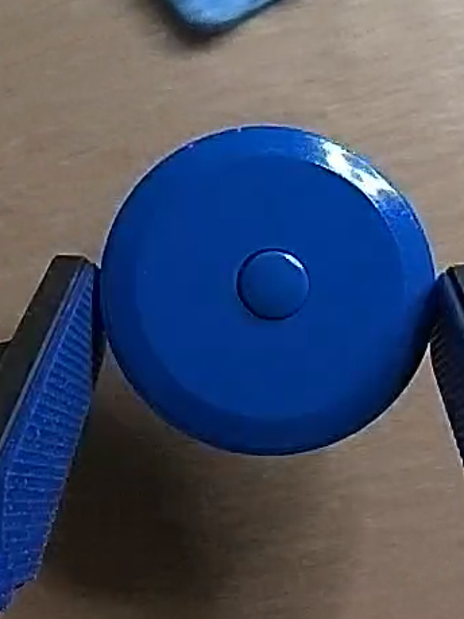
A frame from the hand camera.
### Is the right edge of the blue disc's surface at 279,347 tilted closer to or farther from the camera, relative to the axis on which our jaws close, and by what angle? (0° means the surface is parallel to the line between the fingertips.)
4 degrees farther

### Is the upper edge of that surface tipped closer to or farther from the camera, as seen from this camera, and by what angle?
1 degree farther

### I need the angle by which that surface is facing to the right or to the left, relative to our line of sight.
5 degrees right

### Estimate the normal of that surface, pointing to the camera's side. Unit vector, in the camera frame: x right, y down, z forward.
x=0.04, y=-0.06, z=-1.00

